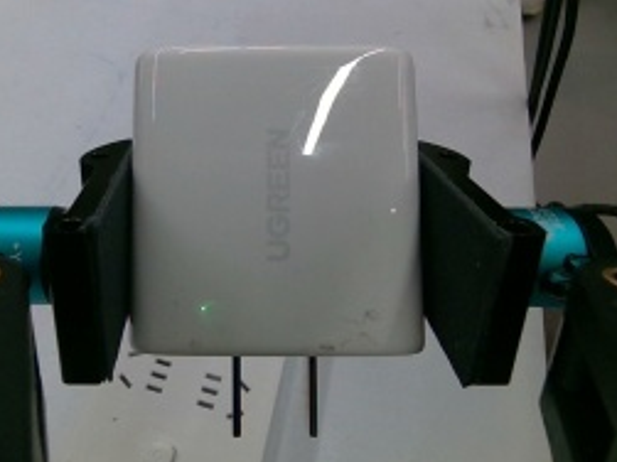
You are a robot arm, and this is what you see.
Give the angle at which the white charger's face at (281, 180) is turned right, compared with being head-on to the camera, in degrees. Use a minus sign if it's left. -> 4
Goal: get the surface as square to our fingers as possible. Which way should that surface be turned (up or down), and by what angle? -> Turn it down by 17 deg
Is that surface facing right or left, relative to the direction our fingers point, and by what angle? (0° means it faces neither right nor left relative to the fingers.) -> Left by 3 deg
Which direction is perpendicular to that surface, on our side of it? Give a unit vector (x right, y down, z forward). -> x=0.11, y=0.11, z=-0.99
